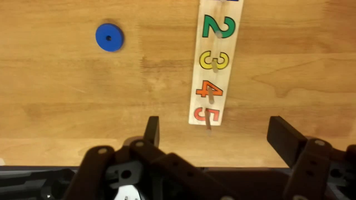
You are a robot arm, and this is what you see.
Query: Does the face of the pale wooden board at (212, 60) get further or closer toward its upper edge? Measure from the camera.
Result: Closer.
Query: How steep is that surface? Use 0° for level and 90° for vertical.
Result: 0 degrees.
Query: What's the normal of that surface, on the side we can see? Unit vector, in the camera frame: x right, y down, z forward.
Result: x=-0.05, y=0.47, z=-0.88
